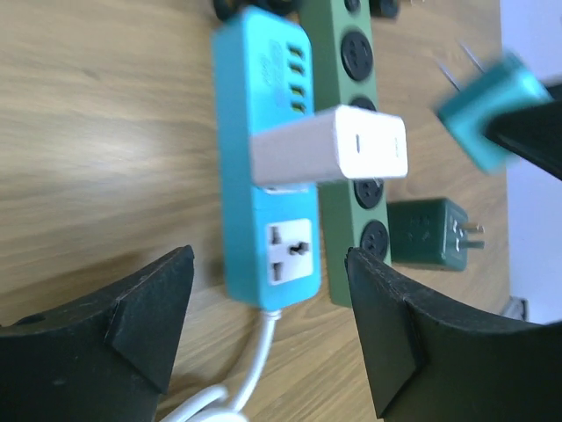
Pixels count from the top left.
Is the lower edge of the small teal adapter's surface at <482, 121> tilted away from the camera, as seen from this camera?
yes

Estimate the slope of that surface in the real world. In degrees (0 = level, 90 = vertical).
78°

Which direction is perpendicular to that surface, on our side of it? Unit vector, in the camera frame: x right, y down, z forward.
(-0.48, 0.50, -0.72)

